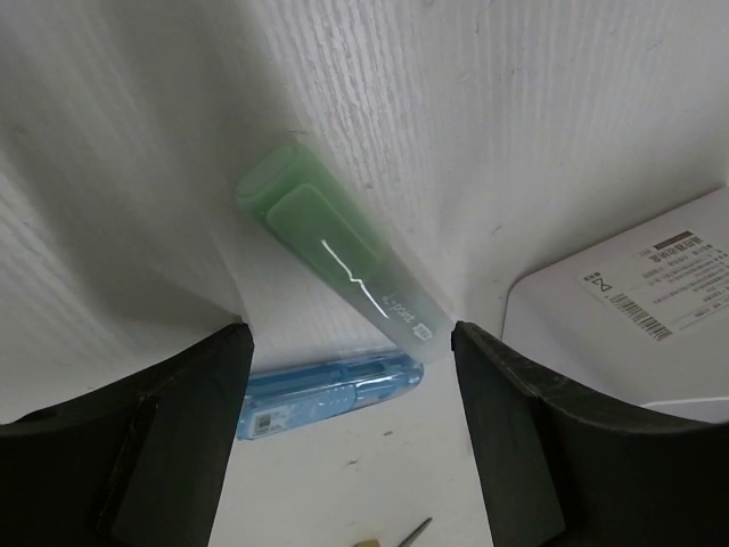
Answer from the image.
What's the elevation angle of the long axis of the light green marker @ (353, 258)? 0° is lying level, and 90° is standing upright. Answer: 1°
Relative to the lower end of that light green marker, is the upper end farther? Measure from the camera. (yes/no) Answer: no
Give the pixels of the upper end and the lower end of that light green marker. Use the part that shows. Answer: (262, 160) and (442, 354)
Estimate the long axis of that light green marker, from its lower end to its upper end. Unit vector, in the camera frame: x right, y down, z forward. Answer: x=-0.46, y=-0.49, z=-0.74
